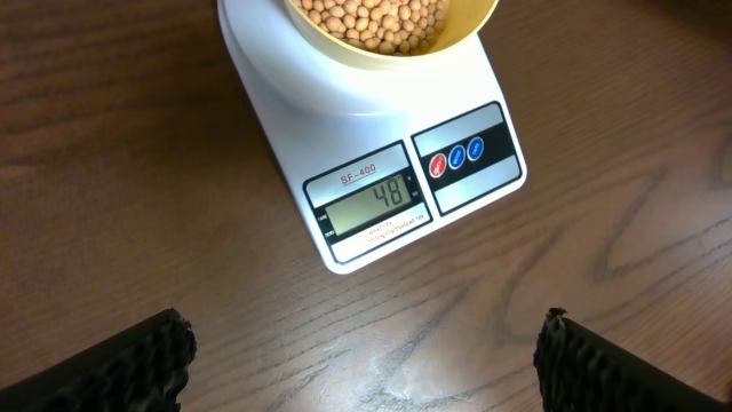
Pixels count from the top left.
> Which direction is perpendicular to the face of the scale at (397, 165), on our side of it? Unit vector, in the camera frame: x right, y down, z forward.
x=0.26, y=0.06, z=-0.96
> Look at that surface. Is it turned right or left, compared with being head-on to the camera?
right
